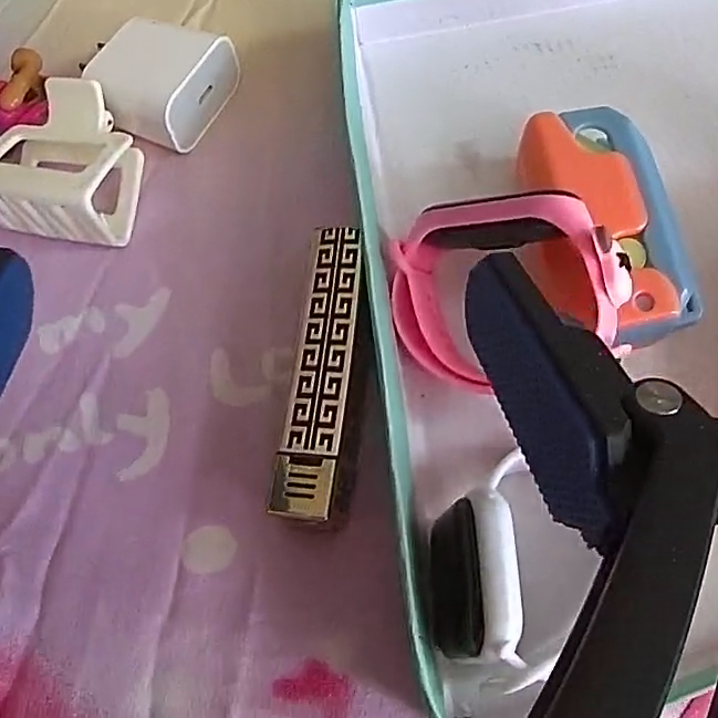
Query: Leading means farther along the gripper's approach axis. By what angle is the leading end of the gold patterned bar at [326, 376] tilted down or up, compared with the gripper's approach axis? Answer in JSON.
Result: {"direction": "up", "degrees": 34}
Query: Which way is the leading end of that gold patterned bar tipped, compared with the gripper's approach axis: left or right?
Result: right
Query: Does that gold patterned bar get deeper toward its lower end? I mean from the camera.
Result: no
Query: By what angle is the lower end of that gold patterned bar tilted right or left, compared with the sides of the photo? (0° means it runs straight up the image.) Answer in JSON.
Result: {"direction": "left", "degrees": 7}
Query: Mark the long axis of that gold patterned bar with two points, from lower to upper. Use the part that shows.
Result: [307, 525] and [342, 225]
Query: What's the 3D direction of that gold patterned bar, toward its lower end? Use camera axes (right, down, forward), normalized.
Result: [-0.07, 0.95, -0.30]
